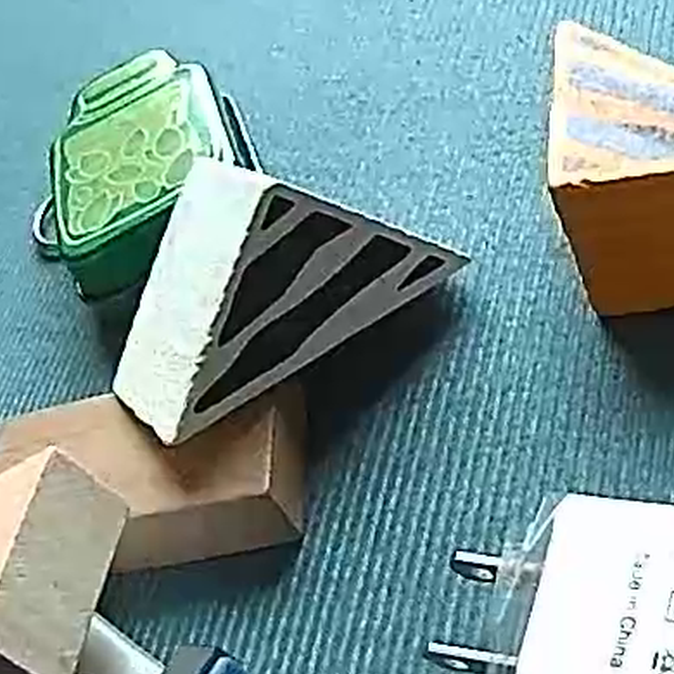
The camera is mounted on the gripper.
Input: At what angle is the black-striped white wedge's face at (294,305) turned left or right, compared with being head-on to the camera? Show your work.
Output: Normal (right, down, forward): (0.49, 0.28, -0.83)
Result: right by 28°
